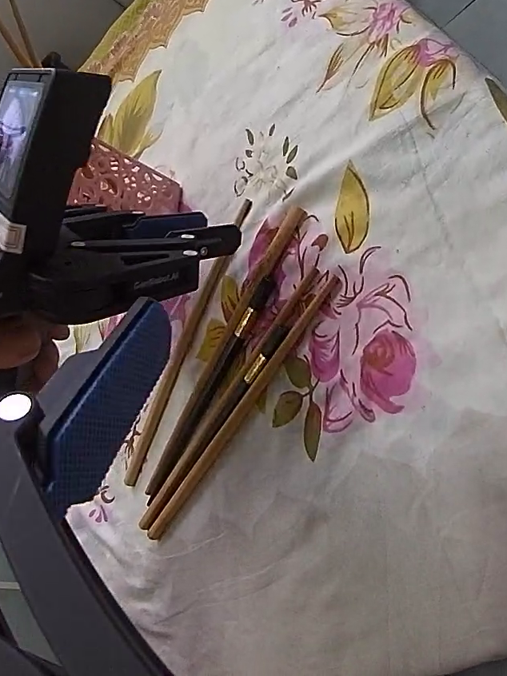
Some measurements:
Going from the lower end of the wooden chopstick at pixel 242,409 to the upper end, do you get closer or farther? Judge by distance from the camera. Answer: closer
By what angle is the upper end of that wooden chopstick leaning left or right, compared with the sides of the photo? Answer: 35 degrees right
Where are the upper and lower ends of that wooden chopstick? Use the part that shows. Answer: 335,275 and 150,538
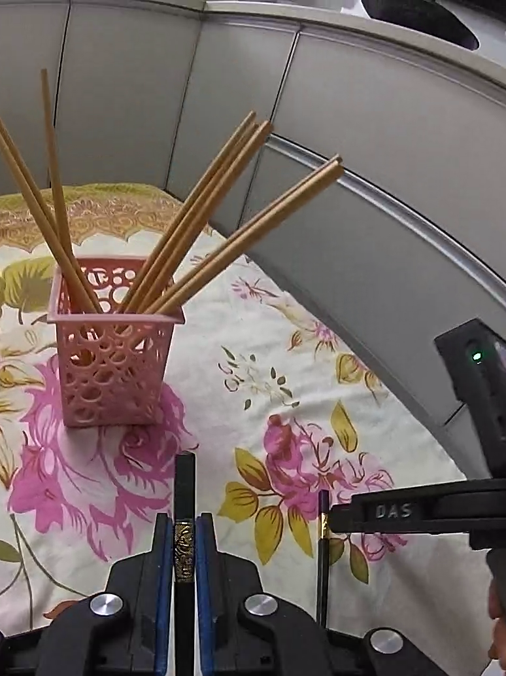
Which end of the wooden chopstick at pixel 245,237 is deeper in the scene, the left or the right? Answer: left
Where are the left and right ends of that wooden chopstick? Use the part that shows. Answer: 151,320 and 343,162
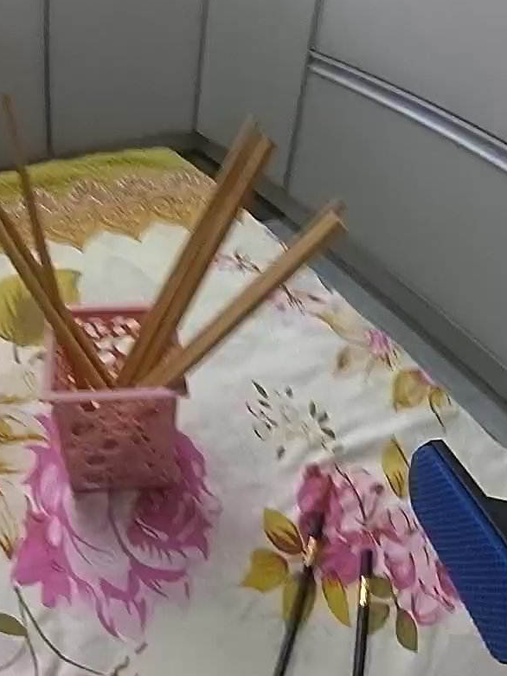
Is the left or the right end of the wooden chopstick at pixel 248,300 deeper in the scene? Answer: left
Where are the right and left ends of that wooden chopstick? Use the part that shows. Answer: 345,209 and 150,390
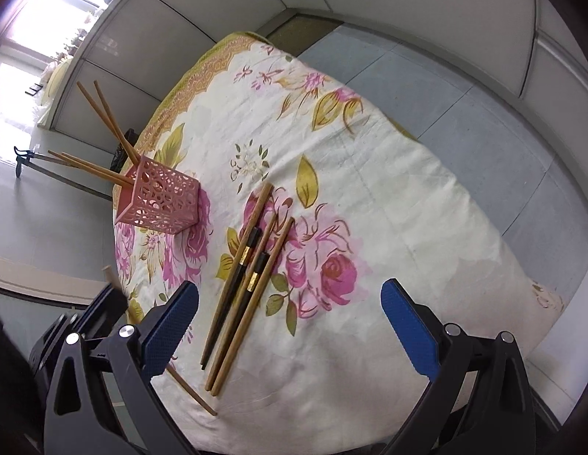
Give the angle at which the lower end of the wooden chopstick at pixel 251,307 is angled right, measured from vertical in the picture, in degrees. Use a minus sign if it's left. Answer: -24
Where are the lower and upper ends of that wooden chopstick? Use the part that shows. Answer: 213,396 and 291,217
